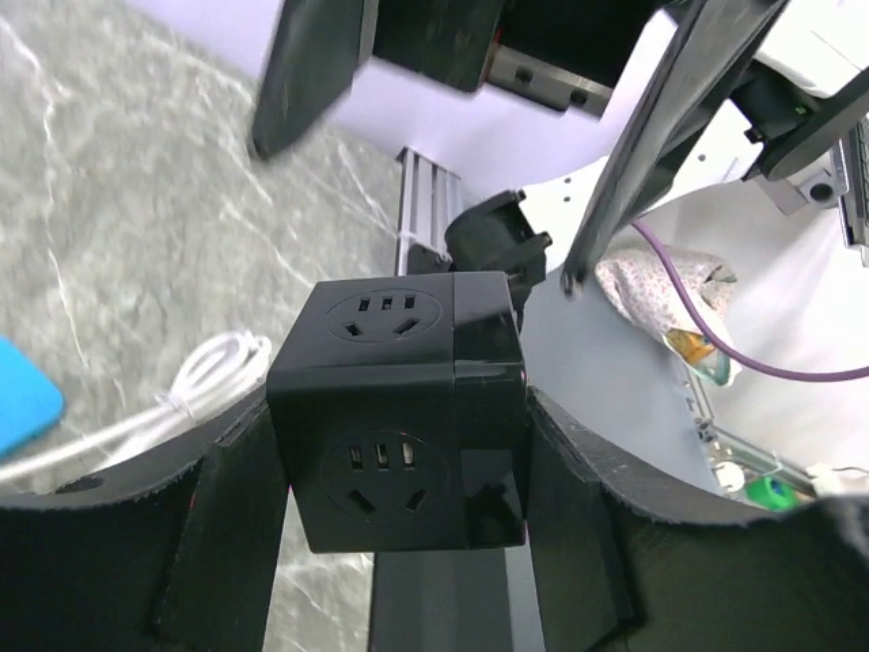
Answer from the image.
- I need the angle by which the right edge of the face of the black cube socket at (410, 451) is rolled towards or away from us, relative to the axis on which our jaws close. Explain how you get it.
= Normal (right, down, forward): x=-0.02, y=0.38, z=-0.93
Line between the fingertips: x=1.00, y=0.01, z=0.00
Result: towards by 1 degree
